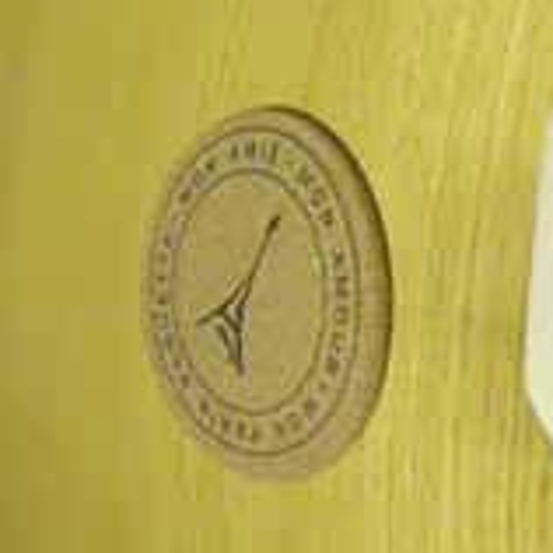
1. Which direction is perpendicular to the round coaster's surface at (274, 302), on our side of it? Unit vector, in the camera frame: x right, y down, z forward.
(-0.75, -0.03, -0.66)
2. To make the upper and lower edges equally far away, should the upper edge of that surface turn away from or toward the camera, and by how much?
Turn it 1° toward the camera.
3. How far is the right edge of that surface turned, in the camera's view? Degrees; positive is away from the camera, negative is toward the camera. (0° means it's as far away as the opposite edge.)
-49
